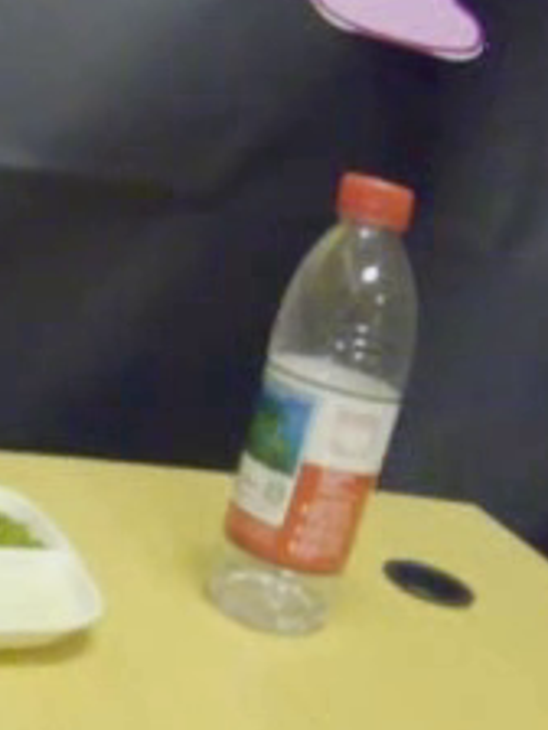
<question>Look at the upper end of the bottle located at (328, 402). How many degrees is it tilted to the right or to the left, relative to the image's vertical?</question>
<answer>16 degrees to the right</answer>
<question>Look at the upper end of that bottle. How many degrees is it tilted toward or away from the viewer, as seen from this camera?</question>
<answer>7 degrees toward the viewer</answer>
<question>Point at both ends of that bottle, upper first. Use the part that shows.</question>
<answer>(380, 179) and (251, 625)</answer>
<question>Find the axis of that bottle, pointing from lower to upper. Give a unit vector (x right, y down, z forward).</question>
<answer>[0.27, -0.96, -0.09]</answer>
